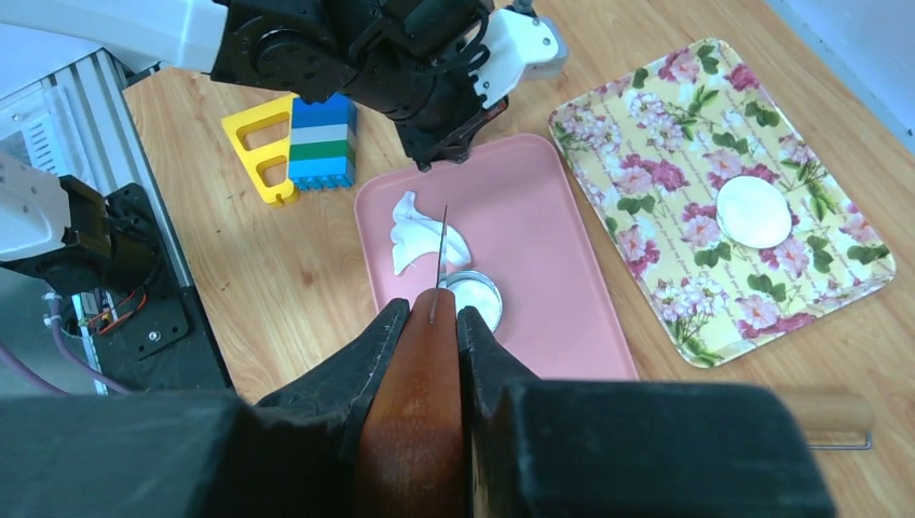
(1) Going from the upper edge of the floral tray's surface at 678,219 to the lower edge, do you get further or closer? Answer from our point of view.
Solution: Closer.
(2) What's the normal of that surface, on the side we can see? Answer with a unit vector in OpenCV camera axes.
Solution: x=-0.10, y=-0.24, z=-0.97
